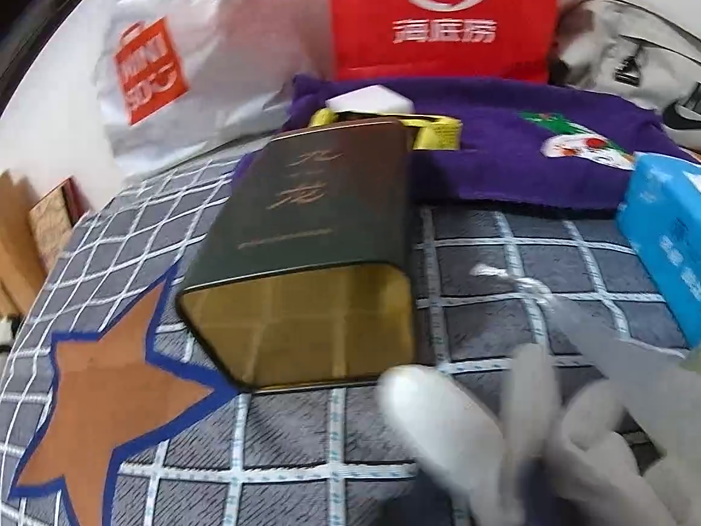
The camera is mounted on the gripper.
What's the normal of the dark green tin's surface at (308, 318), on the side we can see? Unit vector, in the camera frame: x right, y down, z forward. [-0.07, 0.67, -0.74]
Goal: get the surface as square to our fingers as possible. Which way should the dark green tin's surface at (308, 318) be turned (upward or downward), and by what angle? Turn it up by 45°.
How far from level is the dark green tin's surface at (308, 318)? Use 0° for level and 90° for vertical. 89°.
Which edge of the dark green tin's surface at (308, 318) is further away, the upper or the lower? Lower.
